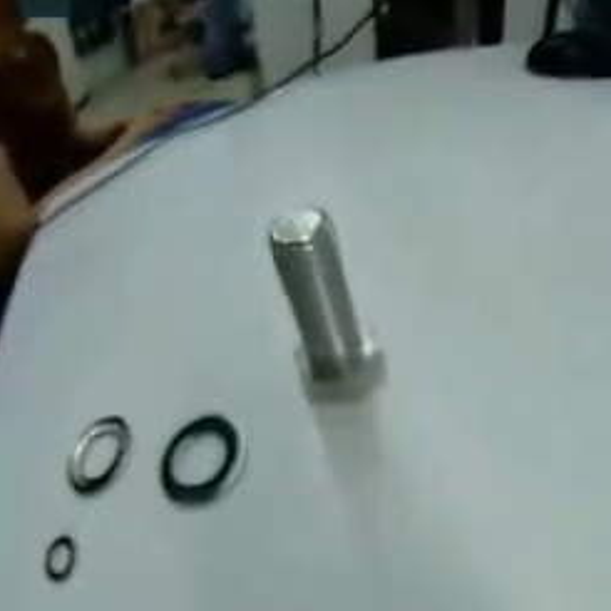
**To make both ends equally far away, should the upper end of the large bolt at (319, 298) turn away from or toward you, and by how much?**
Turn it 39° away from me.

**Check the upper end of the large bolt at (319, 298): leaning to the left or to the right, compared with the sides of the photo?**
Left.

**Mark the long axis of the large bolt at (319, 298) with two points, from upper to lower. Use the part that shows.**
(294, 211) and (348, 385)

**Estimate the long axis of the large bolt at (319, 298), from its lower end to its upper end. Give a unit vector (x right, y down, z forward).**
x=-0.28, y=-0.74, z=-0.61

